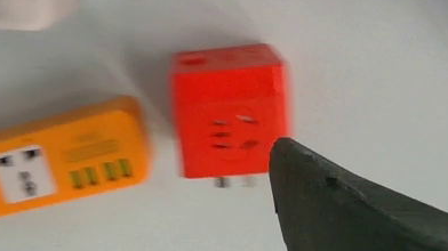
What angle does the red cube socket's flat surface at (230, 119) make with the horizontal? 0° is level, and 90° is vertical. 2°
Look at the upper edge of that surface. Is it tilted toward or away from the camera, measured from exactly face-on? toward
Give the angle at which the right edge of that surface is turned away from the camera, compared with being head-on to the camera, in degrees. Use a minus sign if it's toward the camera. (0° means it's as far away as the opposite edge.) 3
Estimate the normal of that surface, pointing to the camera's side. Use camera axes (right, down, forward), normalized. [0.04, 0.32, -0.95]
